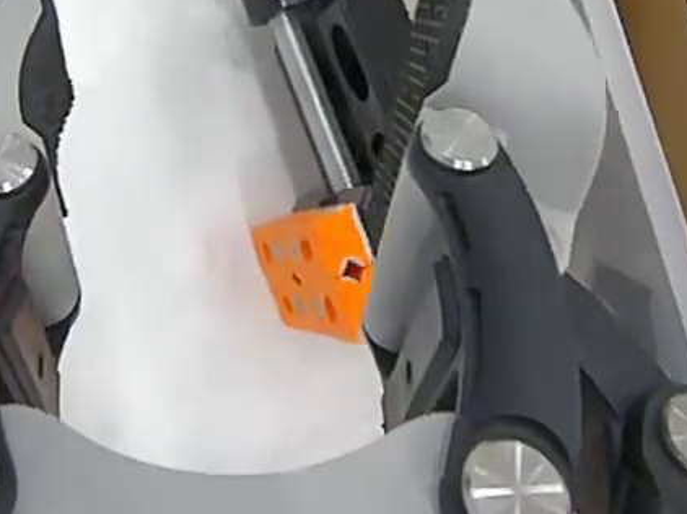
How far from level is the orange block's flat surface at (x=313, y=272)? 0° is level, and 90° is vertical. 82 deg
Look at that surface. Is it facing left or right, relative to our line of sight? left
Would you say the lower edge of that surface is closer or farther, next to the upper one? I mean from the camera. farther
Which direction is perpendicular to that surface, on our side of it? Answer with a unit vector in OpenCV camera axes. x=-0.78, y=0.41, z=-0.47
